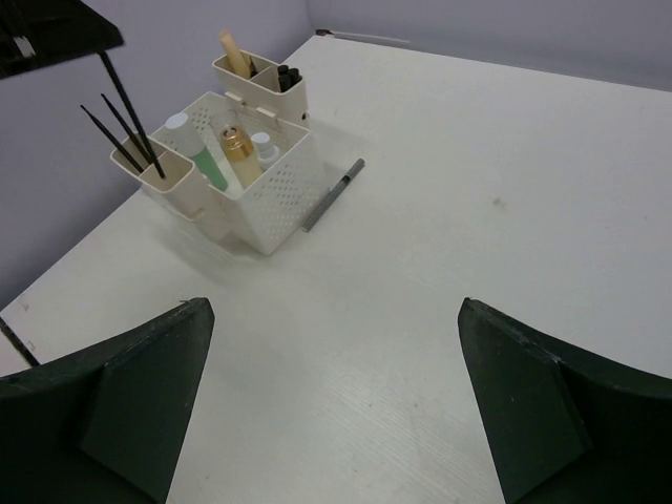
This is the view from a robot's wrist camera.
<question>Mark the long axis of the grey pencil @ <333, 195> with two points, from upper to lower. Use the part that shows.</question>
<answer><363, 160> and <303, 230></answer>
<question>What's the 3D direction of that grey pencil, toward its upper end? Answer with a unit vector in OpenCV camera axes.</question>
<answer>(0.58, -0.73, 0.35)</answer>
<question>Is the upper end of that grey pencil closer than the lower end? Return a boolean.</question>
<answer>False</answer>
